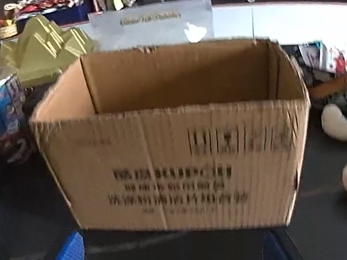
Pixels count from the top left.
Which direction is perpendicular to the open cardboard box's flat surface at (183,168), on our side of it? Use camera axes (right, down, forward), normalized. [-0.08, 0.60, -0.79]
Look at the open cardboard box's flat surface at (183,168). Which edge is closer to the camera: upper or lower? The upper edge.
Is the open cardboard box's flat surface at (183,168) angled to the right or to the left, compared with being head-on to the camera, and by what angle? 5° to the left.
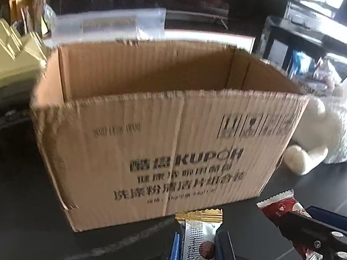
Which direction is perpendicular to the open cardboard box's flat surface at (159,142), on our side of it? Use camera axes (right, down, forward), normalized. [0.28, 0.60, -0.75]
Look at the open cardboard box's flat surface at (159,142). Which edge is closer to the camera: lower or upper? The upper edge.
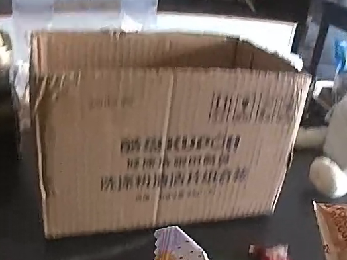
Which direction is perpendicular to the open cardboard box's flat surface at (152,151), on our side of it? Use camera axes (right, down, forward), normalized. [0.28, 0.49, -0.82]
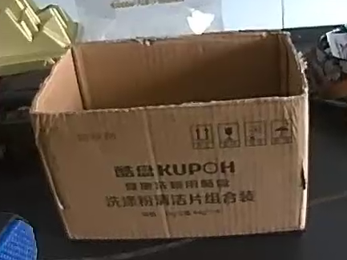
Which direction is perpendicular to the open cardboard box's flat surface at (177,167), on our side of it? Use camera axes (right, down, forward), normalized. [-0.08, 0.56, -0.83]
